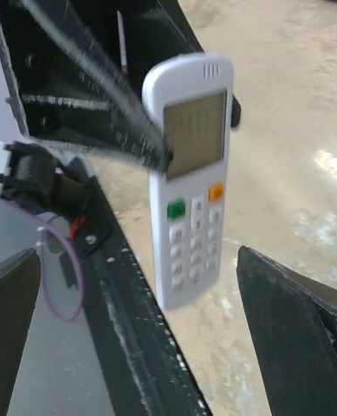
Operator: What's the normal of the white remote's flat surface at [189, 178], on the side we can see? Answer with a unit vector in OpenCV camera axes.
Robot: [0.55, 0.44, -0.72]
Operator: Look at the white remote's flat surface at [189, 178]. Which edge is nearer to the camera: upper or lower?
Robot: Upper.
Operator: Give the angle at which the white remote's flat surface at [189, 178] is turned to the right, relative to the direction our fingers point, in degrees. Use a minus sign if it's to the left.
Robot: 31
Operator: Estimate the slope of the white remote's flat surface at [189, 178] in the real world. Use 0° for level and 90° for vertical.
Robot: 86 degrees.
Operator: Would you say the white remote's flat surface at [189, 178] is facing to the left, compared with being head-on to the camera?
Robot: No.
